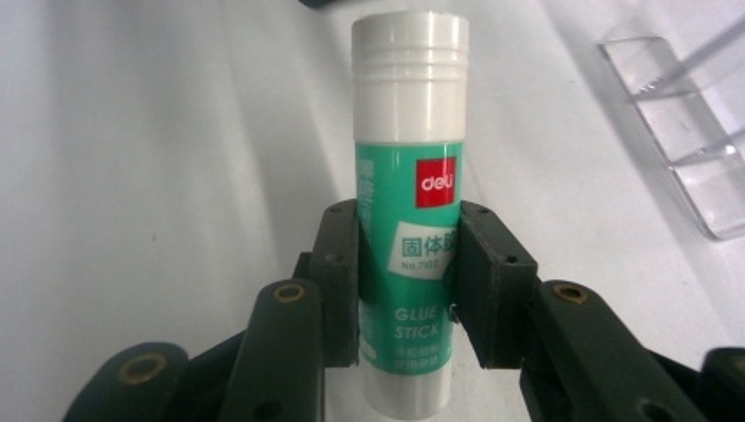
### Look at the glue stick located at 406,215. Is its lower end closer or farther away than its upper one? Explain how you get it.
Ends: lower 404,419; upper 407,12
Axis, upper to lower (right, down, forward): x=0.01, y=0.98, z=0.20
Result: Farther away.

